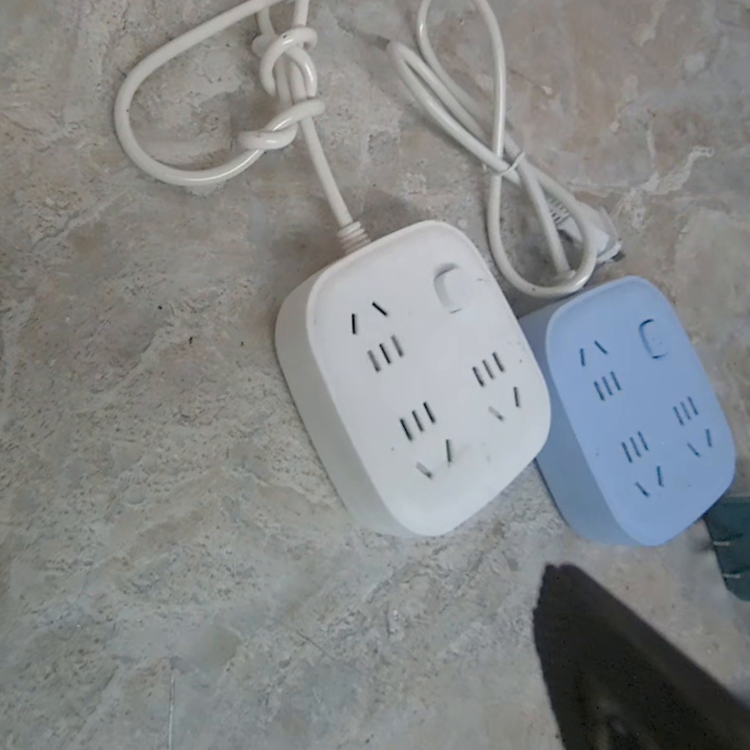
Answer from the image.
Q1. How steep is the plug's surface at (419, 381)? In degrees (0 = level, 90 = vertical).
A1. 0 degrees

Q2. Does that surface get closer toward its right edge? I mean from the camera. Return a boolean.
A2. false

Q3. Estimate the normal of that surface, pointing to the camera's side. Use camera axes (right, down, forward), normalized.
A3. x=0.56, y=-0.16, z=-0.81

